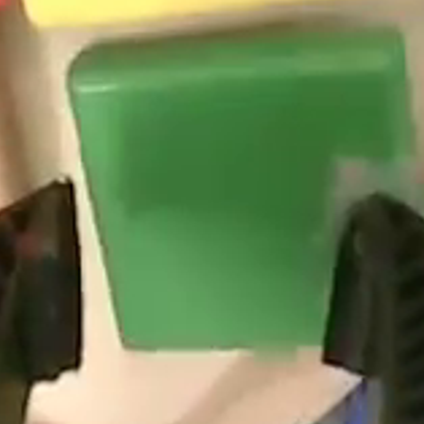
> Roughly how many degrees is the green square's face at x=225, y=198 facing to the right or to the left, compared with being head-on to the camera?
0°
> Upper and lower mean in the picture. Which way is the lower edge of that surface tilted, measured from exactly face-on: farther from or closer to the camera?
Farther from the camera
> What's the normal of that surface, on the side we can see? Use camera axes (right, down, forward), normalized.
[-0.01, 0.55, -0.84]
